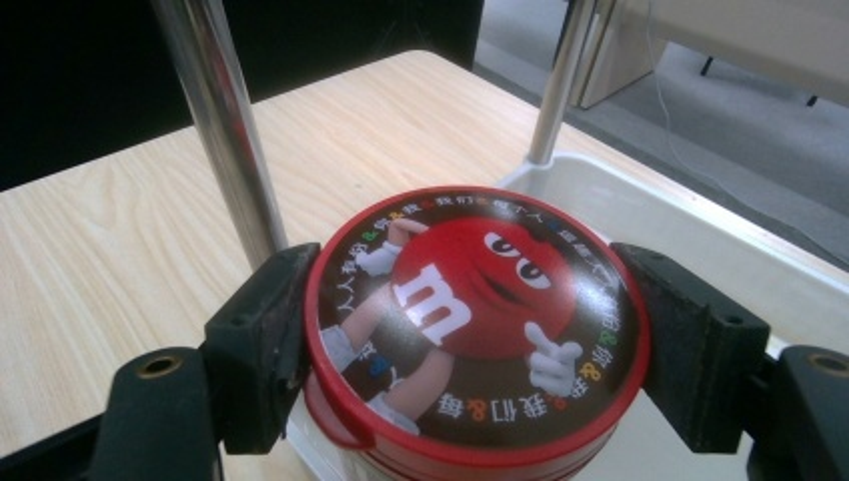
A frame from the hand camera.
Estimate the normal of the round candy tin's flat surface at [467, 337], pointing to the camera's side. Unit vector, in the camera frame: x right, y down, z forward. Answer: x=0.05, y=-0.65, z=-0.75
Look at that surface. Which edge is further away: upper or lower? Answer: The upper edge.
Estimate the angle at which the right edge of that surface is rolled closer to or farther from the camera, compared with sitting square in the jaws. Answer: 3 degrees farther from the camera.
